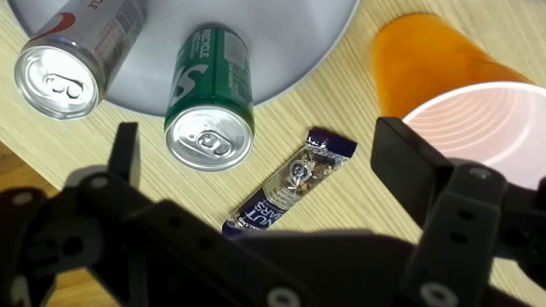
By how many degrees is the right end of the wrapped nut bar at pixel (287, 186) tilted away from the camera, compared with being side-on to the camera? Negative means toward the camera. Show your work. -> Ends: right (348, 134); left (227, 238)
Axis, left to right (right, down, forward): [0.64, -0.61, -0.47]
Result: -31
